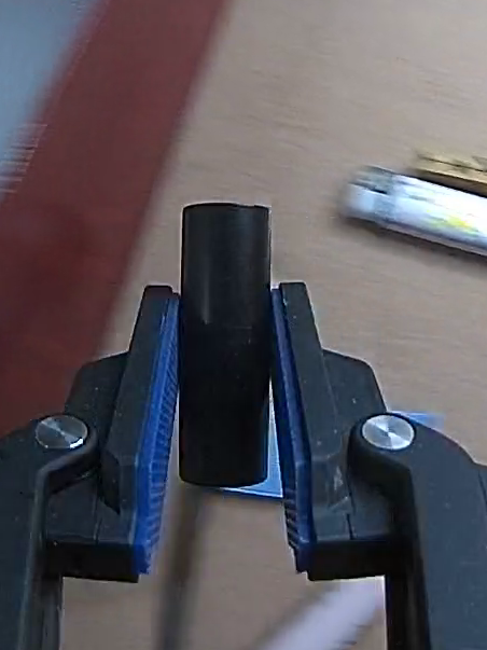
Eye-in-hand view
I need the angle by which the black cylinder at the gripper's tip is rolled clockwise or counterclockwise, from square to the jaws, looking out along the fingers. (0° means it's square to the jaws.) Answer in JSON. {"direction": "counterclockwise", "degrees": 1}
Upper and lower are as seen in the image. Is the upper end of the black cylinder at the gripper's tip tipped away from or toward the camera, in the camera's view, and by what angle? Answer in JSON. {"direction": "toward", "degrees": 5}
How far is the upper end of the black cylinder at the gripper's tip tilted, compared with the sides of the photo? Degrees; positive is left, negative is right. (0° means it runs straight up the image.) 0
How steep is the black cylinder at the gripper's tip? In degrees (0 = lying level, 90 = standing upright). 18°
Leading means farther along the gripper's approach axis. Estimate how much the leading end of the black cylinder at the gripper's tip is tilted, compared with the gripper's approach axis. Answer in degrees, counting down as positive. -62
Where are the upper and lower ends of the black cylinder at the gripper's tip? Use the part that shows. column 223, row 203 and column 225, row 487
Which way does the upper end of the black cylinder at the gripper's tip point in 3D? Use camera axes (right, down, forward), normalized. x=-0.01, y=-1.00, z=-0.05
